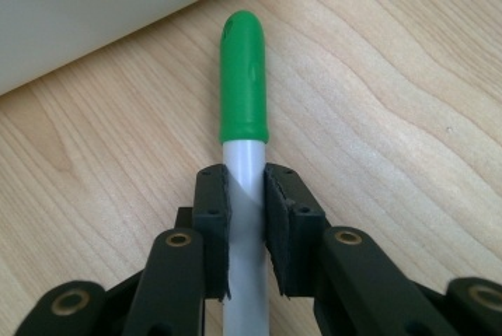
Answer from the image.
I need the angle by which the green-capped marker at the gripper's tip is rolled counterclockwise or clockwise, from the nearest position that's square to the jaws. 0 deg
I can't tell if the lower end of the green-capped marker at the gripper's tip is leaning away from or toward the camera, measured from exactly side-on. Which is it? Toward the camera
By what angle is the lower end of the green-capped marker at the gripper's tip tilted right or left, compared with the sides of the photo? Right by 1 deg
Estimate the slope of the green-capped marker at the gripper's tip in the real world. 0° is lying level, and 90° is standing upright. 0 deg
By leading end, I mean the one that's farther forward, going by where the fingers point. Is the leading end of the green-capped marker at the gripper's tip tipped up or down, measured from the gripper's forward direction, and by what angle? Up by 65 deg
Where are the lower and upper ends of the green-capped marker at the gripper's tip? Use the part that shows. (244,142) and (242,11)
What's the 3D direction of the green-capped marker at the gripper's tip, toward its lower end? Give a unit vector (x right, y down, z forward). x=0.01, y=0.99, z=-0.12
